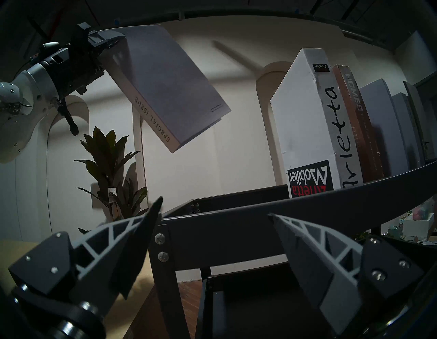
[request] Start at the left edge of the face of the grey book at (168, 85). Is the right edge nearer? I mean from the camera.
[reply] No.
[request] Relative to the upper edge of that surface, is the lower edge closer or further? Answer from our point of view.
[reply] Closer.
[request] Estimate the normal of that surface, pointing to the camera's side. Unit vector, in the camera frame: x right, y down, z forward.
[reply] x=0.58, y=-0.32, z=-0.75
